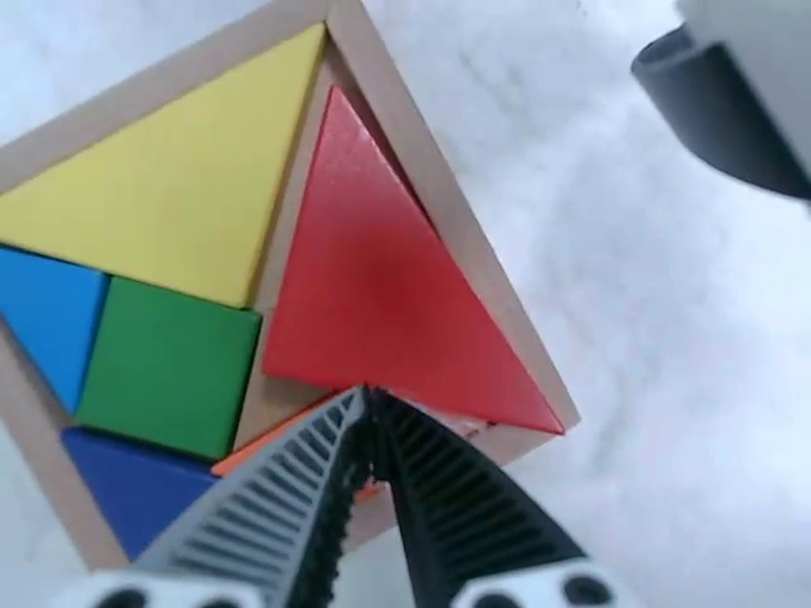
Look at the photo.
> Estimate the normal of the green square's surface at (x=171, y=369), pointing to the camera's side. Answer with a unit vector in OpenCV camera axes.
x=0.02, y=0.03, z=-1.00
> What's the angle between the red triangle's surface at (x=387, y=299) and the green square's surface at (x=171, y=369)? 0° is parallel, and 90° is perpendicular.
2 degrees
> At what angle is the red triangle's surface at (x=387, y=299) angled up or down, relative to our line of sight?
up by 1 degree
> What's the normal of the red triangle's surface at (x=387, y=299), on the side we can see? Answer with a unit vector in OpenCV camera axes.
x=0.01, y=-0.01, z=-1.00
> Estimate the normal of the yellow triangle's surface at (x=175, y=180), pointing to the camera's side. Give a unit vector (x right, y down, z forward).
x=0.03, y=0.05, z=-1.00
